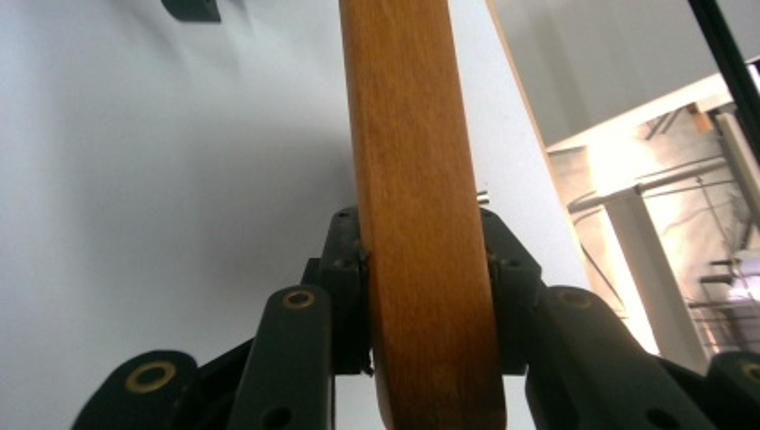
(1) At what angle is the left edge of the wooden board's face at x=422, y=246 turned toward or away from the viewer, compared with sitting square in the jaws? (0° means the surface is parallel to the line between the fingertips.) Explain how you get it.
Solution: Normal (right, down, forward): [0.07, -0.16, -0.99]
Line between the fingertips: [1.00, 0.01, 0.01]
Result: Toward the viewer by 3°
